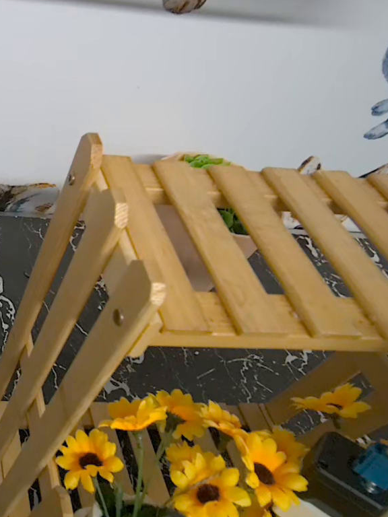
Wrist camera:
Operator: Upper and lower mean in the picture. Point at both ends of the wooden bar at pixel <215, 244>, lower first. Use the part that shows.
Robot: <268, 339> and <167, 155>
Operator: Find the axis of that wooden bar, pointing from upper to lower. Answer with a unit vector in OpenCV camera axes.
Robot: (0.36, 0.75, -0.55)
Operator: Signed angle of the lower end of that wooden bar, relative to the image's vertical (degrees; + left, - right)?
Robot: -29
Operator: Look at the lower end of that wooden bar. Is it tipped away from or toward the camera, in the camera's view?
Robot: toward
